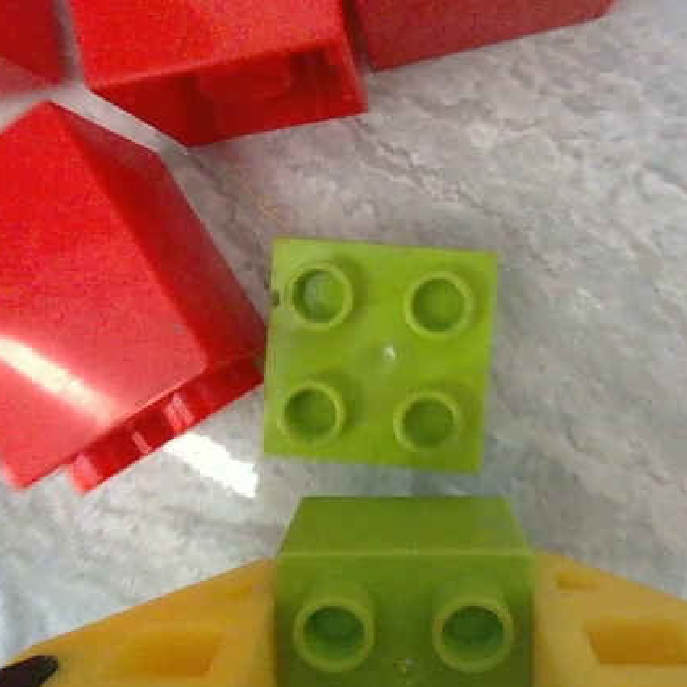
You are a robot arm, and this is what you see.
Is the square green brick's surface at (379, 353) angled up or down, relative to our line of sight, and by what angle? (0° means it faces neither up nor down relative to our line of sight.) 3° down
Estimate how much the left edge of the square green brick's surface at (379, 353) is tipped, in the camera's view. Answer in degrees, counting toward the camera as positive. -4
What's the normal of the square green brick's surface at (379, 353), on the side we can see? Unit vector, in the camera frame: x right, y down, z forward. [-0.12, 0.04, -0.99]
